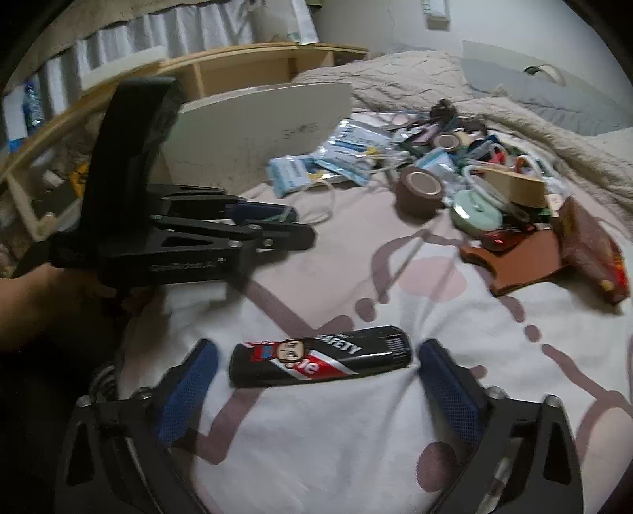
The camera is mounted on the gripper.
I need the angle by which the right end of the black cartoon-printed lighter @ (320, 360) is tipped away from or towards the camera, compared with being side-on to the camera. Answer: 4° towards the camera.
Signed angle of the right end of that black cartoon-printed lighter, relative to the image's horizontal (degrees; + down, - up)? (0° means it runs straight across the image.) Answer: -8
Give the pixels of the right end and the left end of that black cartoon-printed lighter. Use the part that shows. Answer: (411, 342) and (227, 370)
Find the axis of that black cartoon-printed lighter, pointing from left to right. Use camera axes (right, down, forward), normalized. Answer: x=0.99, y=-0.16, z=0.00
